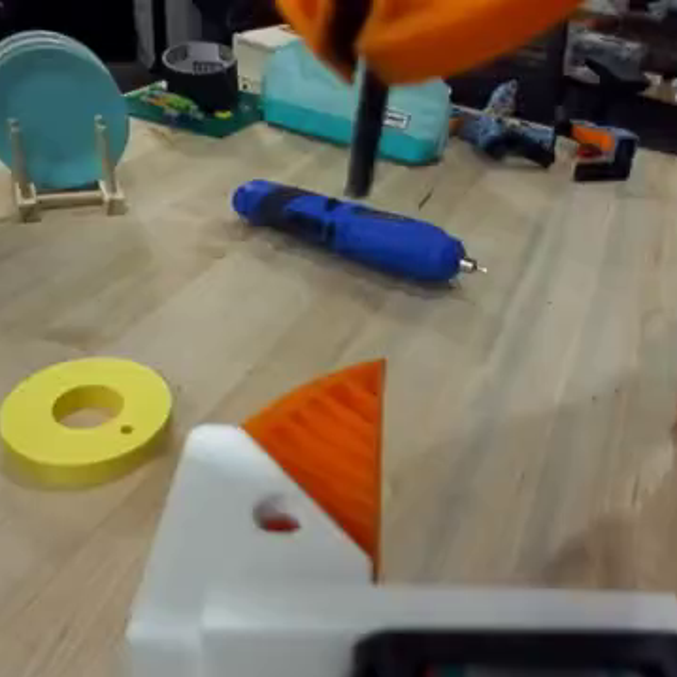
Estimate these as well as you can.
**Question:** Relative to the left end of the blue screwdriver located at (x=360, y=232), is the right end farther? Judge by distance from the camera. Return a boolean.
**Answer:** false

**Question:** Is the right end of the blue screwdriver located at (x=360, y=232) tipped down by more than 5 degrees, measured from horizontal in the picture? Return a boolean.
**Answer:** true

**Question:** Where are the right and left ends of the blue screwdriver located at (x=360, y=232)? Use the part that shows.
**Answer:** (x=483, y=271) and (x=234, y=192)

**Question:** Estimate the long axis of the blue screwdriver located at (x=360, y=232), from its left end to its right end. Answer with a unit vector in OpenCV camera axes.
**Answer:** (0.87, 0.33, -0.37)

